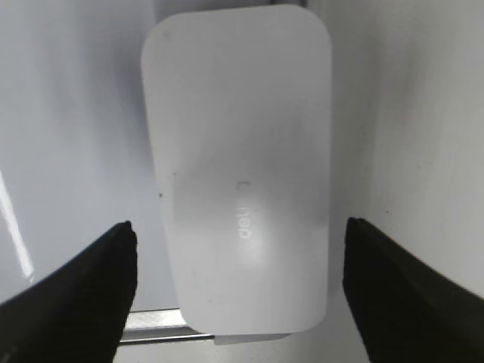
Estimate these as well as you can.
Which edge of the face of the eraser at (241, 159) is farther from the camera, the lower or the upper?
lower
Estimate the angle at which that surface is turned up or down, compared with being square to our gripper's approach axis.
up by 6 degrees
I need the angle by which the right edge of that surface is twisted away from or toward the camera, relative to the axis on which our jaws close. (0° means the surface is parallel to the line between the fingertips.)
toward by 2 degrees
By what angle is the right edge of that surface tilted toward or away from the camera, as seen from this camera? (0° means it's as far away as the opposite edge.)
toward by 1 degree
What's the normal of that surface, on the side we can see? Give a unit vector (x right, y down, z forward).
x=-0.01, y=0.36, z=-0.93
